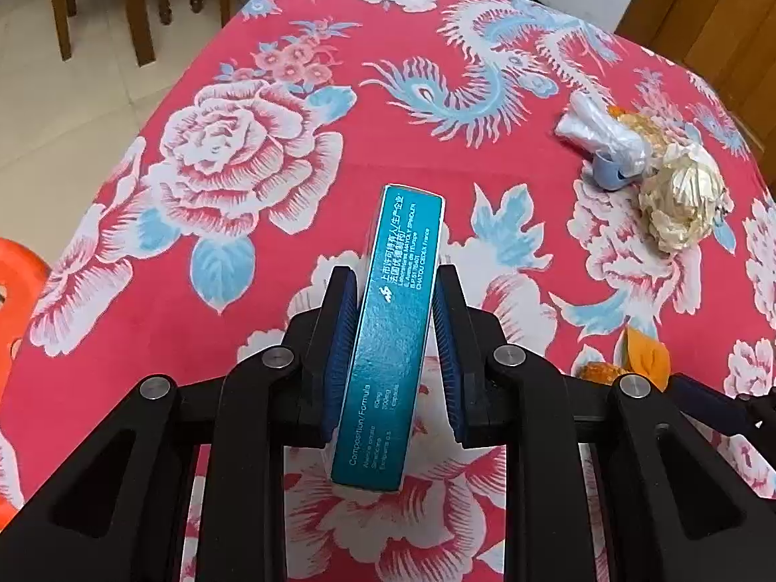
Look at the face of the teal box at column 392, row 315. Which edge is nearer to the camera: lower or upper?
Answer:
Lower.
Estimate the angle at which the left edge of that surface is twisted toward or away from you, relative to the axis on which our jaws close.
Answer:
Toward by 11 degrees.
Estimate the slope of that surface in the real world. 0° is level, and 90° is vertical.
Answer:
6 degrees.
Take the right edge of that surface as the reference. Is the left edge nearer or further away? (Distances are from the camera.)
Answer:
Nearer.
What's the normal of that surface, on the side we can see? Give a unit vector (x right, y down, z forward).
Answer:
x=0.18, y=-0.28, z=-0.94
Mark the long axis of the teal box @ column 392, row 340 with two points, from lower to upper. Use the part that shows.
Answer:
column 366, row 489 and column 416, row 188
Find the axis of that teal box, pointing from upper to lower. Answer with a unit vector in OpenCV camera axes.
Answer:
x=-0.16, y=0.94, z=-0.30
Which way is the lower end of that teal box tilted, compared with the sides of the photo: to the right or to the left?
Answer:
Left.
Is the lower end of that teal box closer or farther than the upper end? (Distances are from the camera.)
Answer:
Closer.
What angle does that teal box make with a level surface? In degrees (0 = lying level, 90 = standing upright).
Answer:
6 degrees.
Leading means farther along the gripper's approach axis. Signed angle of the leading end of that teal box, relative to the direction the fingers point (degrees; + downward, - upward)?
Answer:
-40
